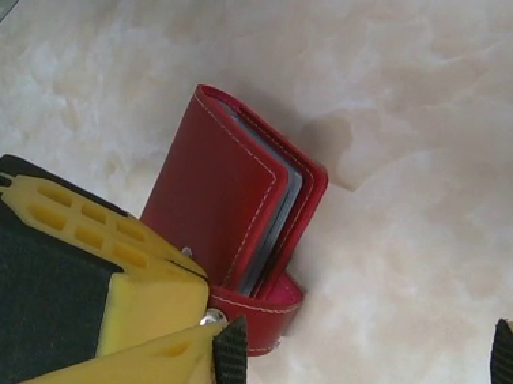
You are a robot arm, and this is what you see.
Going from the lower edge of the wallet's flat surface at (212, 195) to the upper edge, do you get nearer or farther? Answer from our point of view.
farther
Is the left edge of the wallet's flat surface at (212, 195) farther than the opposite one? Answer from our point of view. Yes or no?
yes
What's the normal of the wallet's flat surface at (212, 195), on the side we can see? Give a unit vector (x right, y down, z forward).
x=-0.79, y=-0.13, z=-0.60
